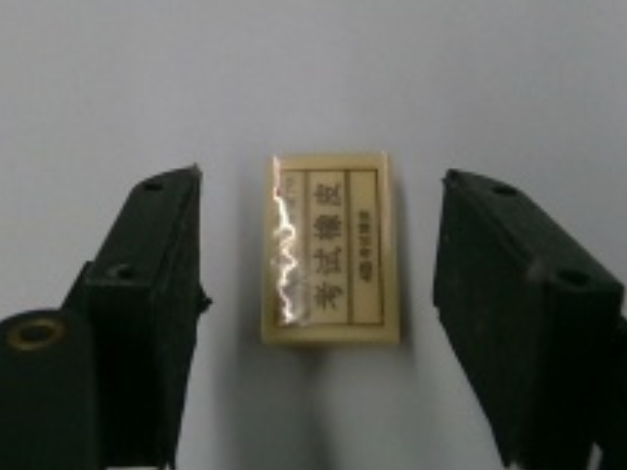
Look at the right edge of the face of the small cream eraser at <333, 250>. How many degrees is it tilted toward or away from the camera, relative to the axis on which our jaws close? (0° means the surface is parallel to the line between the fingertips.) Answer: Toward the camera by 8 degrees.
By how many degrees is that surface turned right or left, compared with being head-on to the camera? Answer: Left by 1 degree.
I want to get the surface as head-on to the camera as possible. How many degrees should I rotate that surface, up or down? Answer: Turn it down by 13 degrees.
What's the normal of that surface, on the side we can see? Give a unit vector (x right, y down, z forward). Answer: [-0.05, -0.24, -0.97]
